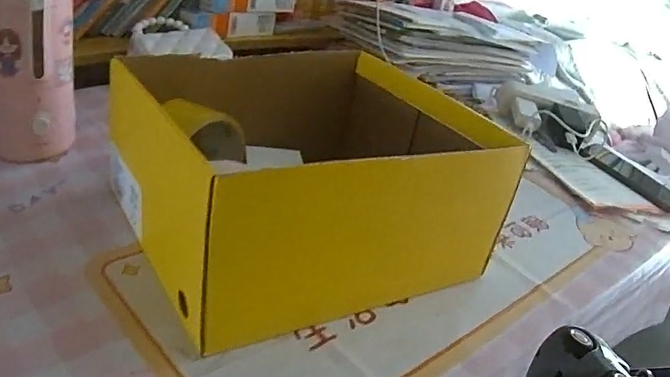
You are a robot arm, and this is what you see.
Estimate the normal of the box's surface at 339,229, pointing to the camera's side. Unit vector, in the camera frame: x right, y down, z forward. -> x=0.53, y=0.50, z=-0.69
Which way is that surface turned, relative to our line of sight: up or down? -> down
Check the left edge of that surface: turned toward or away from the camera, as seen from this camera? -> toward
